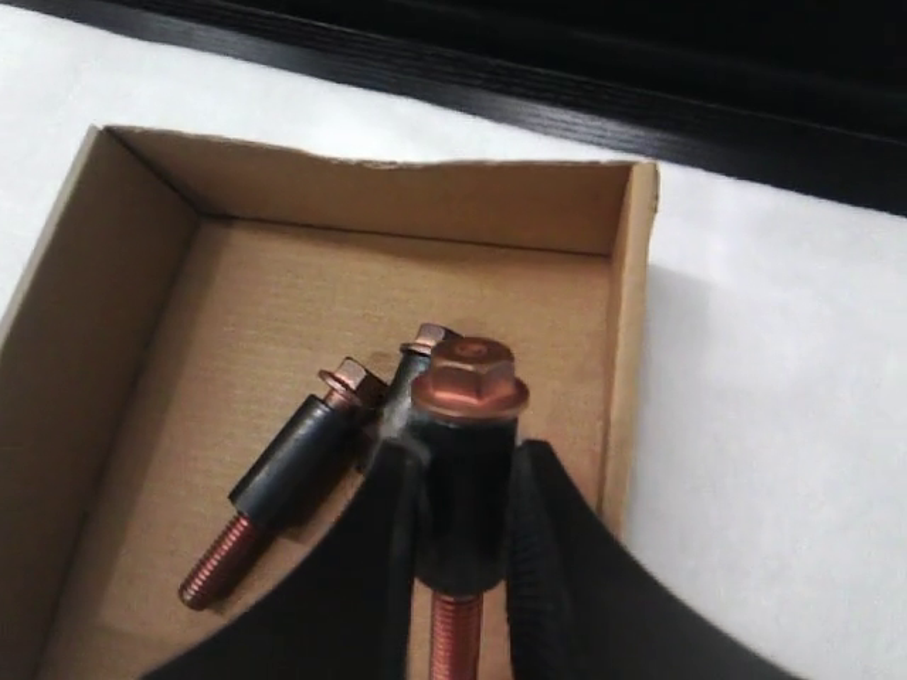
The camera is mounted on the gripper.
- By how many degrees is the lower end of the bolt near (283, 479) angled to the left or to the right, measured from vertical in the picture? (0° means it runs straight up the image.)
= To the left by 36°.
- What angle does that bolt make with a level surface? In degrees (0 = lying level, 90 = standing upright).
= 6°.
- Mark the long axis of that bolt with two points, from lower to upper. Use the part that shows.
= (189, 608) and (364, 367)
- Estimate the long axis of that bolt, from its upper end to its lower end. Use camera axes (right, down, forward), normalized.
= x=-0.57, y=0.81, z=-0.13
